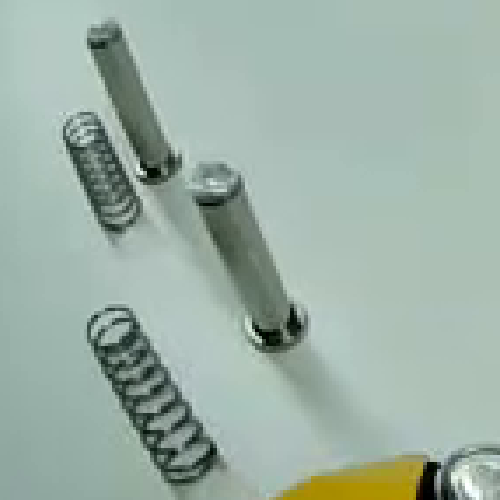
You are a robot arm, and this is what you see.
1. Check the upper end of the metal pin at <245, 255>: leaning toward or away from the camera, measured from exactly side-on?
toward
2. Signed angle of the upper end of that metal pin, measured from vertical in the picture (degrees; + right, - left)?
-24
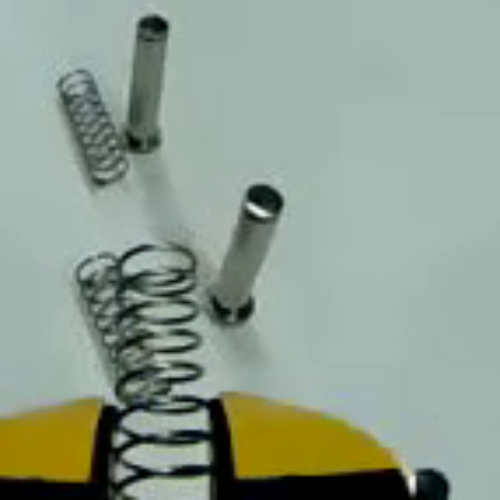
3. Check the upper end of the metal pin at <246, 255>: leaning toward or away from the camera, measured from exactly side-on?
toward
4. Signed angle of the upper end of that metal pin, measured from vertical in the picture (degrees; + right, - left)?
18
